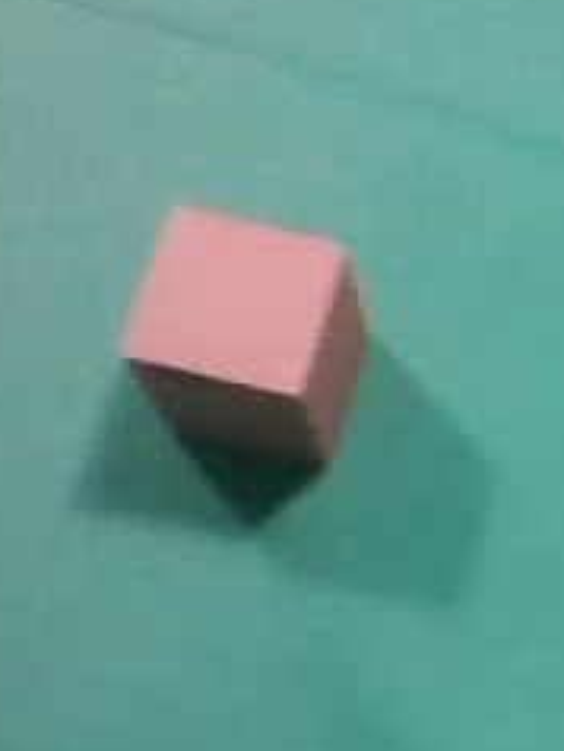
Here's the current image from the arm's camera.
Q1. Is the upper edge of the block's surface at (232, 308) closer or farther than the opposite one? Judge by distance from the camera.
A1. Farther

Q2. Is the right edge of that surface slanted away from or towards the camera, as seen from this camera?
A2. Towards

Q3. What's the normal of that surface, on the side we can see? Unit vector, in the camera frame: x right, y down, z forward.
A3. (-0.13, -0.48, -0.87)

